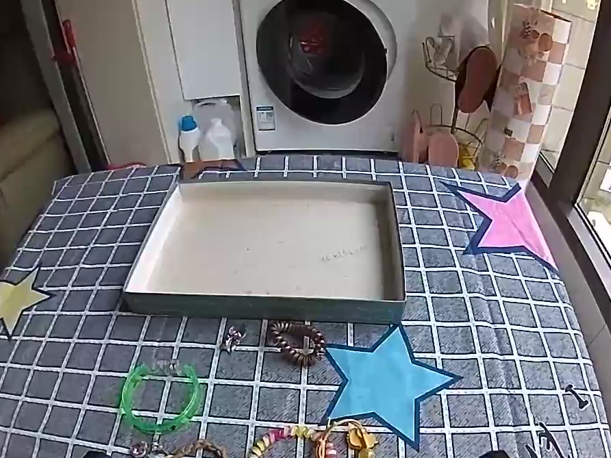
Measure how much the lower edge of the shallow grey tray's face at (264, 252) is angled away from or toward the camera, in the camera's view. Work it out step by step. Normal (right, down, forward): [-0.03, -0.77, -0.64]
Result: 48° toward
